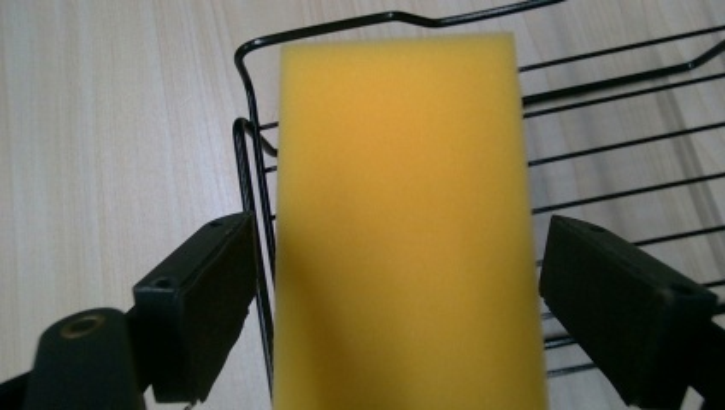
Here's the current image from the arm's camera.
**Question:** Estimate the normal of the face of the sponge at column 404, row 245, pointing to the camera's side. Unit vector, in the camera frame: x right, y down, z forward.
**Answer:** x=-0.05, y=-0.18, z=-0.98

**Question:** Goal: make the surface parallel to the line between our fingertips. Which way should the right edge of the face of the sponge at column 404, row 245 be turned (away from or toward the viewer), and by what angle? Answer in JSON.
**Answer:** {"turn": "away", "degrees": 3}

